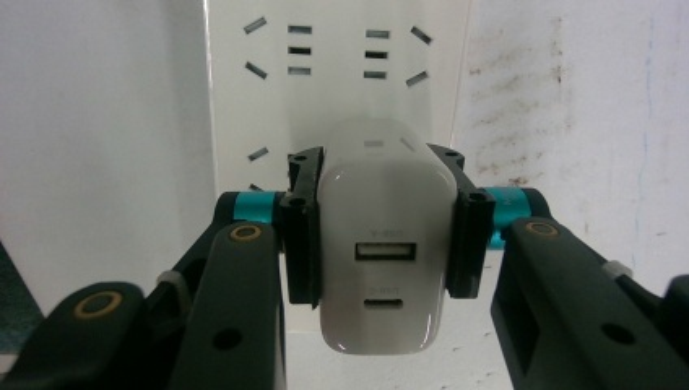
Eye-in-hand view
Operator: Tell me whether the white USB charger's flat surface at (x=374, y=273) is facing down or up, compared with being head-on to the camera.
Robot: Down
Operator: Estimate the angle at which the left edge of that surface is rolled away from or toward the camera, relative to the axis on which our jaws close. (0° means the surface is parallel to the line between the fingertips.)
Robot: 0°
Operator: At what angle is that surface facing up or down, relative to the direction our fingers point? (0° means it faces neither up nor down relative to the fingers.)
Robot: 1° down
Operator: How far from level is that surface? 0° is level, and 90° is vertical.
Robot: 1°
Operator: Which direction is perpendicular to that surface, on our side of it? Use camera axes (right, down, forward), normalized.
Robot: [0.01, 0.32, -0.95]
